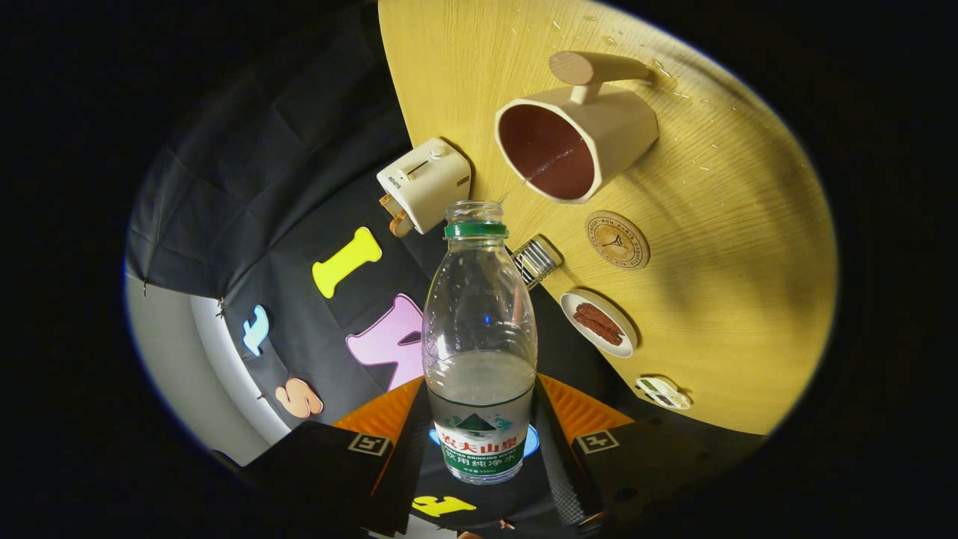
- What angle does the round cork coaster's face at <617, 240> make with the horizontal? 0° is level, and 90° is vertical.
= 3°.
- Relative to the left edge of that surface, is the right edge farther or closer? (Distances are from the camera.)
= Closer.
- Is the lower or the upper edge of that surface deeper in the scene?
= Lower.
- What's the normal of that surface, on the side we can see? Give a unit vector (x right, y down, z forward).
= x=-0.77, y=0.63, z=-0.09
